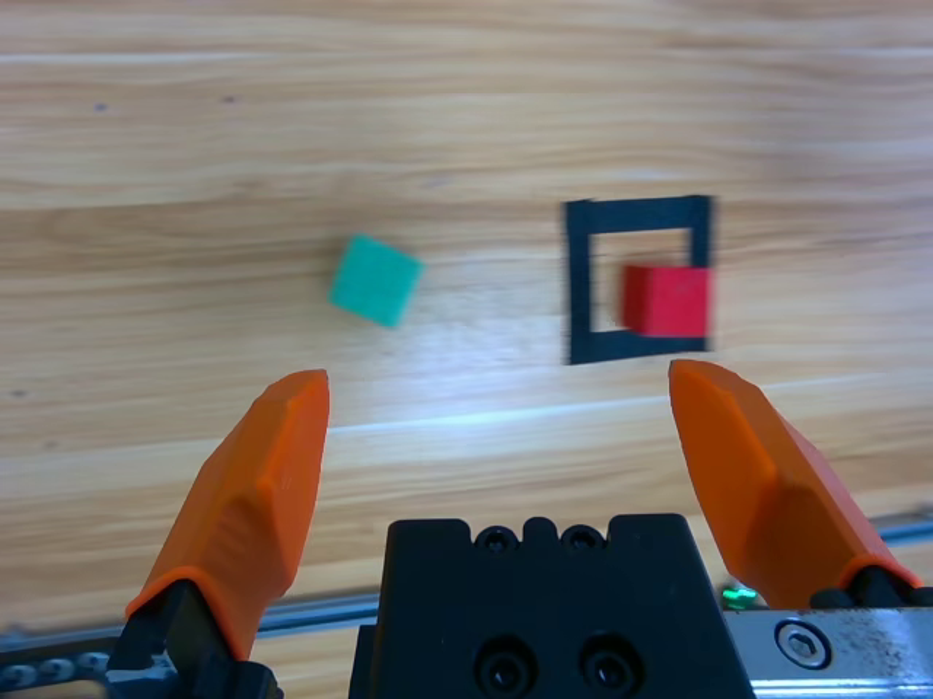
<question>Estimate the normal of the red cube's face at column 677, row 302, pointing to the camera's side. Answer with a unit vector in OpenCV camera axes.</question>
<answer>(0.14, 0.19, -0.97)</answer>
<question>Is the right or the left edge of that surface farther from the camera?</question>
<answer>Right.</answer>
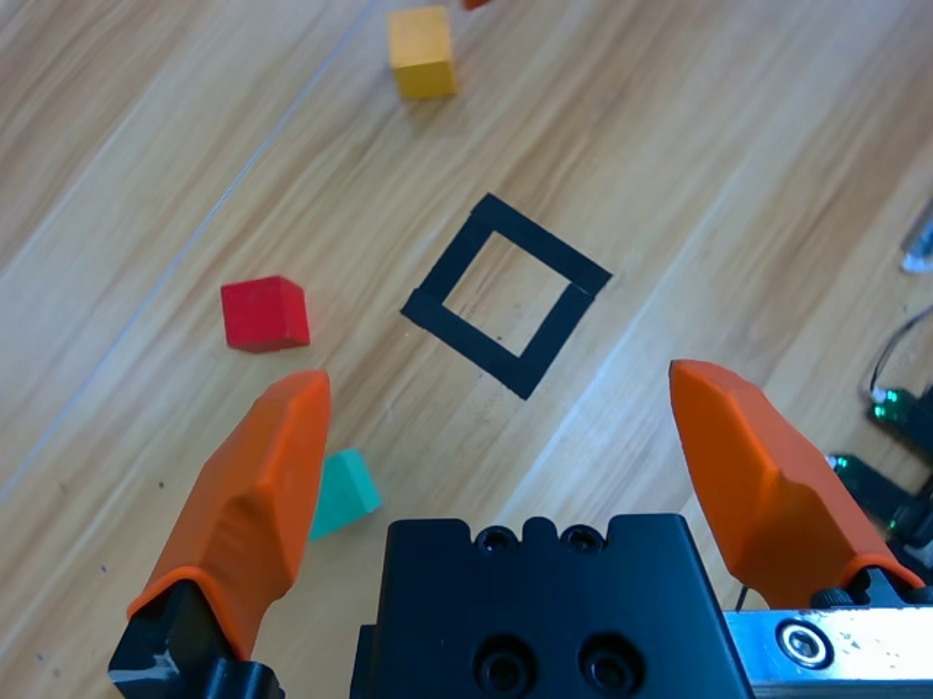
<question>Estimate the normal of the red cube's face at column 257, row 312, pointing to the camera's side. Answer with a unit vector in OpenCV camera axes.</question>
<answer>(-0.09, -0.14, -0.99)</answer>
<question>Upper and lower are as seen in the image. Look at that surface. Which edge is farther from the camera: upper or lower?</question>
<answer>Upper.</answer>
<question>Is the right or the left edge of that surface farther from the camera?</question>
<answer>Left.</answer>
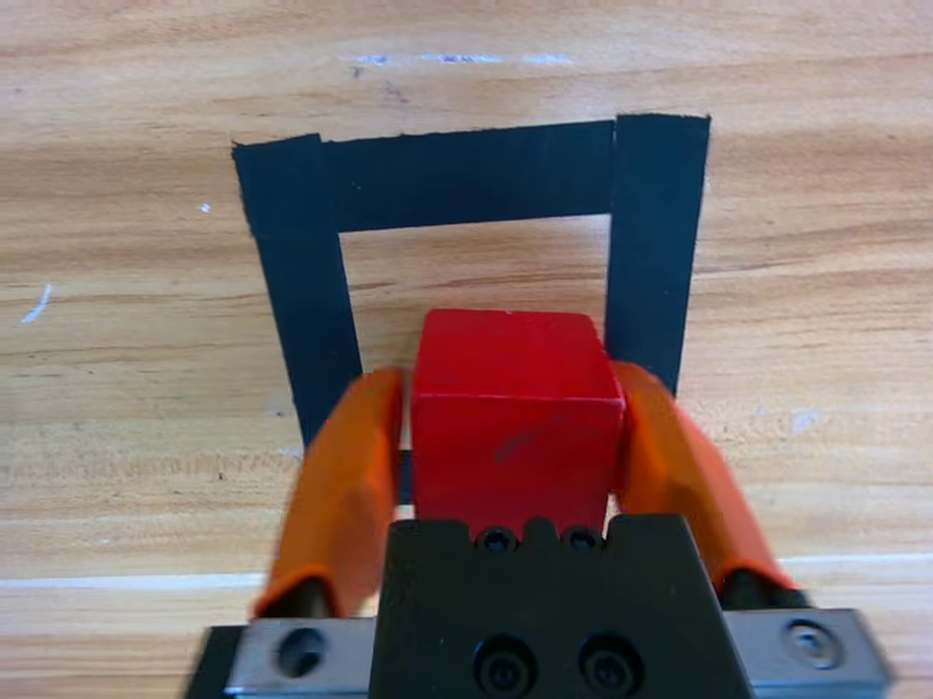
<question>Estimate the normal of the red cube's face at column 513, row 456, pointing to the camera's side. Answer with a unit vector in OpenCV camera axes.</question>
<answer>(-0.05, 0.42, -0.91)</answer>
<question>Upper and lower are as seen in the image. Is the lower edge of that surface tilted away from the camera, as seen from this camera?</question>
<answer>Yes.</answer>
